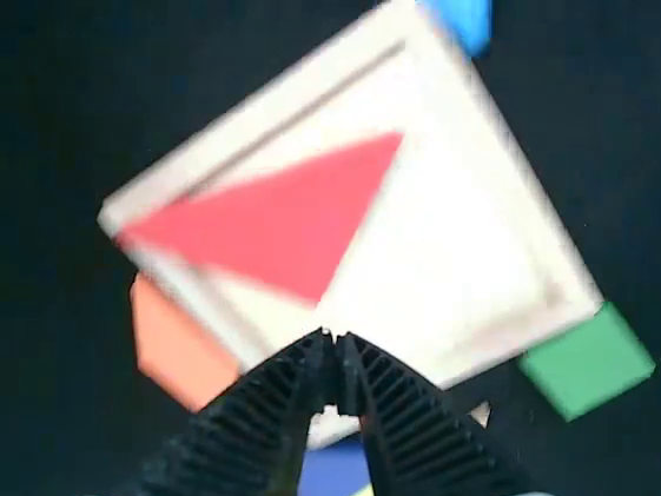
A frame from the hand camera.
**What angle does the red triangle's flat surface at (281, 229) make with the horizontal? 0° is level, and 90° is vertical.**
1°.

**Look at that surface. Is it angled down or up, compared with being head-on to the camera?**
Down.

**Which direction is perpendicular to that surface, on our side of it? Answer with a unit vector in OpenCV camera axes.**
[-0.07, 0.36, -0.93]

